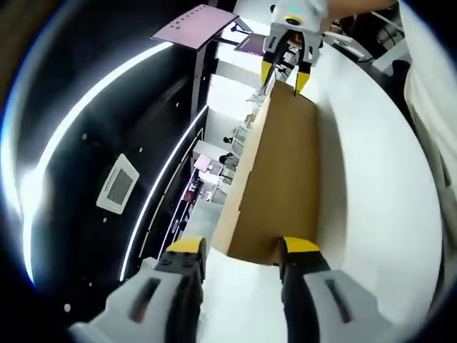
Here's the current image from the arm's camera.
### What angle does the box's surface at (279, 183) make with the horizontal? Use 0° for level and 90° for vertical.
87°

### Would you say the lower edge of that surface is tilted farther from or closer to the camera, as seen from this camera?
closer

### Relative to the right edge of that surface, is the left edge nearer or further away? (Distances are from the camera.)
nearer

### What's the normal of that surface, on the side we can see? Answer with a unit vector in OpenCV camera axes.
x=0.25, y=-0.39, z=-0.88

